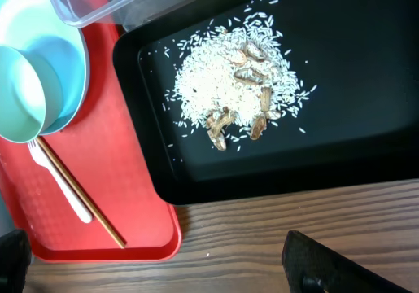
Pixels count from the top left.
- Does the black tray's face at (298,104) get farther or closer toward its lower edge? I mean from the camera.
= Farther.
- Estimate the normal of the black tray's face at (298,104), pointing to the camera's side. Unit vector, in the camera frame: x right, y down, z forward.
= (-0.18, 0.29, -0.94)
